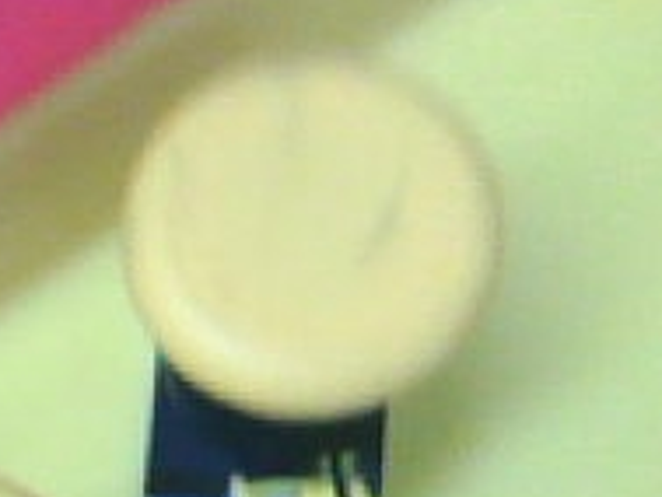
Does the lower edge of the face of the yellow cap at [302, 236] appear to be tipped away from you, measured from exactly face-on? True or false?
false
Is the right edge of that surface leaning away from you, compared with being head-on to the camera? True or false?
true
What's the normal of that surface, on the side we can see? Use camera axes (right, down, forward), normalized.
[0.16, -0.38, -0.91]
